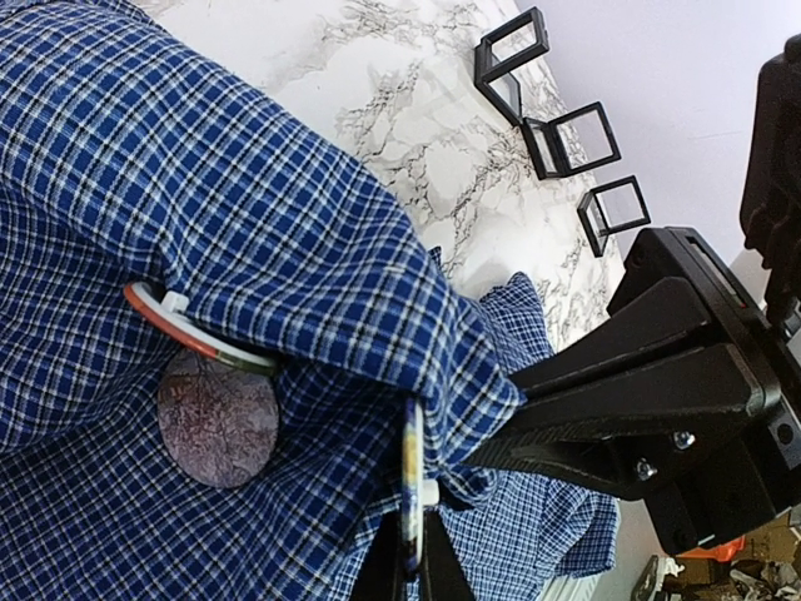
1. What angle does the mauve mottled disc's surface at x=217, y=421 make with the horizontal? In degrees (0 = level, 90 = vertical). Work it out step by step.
Normal (right, down, forward): [-0.21, -0.18, -0.96]
Up: [0.69, -0.19, -0.70]
Result: 56 deg
